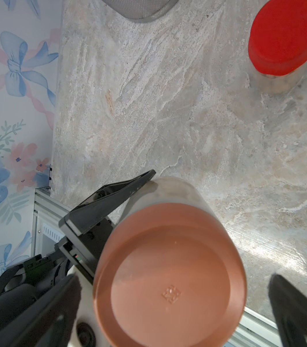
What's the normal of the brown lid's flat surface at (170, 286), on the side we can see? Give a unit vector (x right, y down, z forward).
x=-0.06, y=0.14, z=-0.99

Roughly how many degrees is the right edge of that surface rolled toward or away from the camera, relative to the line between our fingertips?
4° away

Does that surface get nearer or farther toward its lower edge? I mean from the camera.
farther

